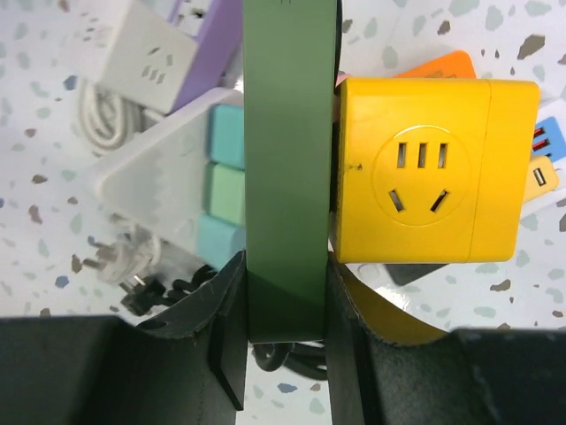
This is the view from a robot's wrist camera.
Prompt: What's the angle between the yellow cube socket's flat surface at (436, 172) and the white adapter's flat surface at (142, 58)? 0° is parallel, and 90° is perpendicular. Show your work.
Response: Normal (right, down, forward): x=0.01, y=0.25, z=-0.97
Other normal: x=0.73, y=0.49, z=-0.48
Result: 53°

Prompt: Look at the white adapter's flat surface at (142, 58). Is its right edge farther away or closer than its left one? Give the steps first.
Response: Normal (right, down, forward): x=0.73, y=0.49, z=-0.48
Result: farther away

